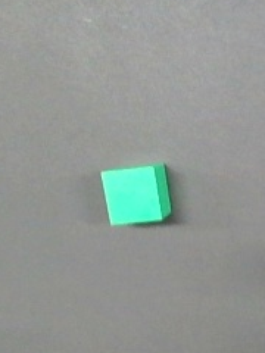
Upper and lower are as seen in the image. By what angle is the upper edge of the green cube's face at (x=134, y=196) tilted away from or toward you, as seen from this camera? toward by 5°
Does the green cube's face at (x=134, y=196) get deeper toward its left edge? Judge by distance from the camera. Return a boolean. true
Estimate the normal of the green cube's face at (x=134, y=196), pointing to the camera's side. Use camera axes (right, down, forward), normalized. x=-0.25, y=0.05, z=-0.97
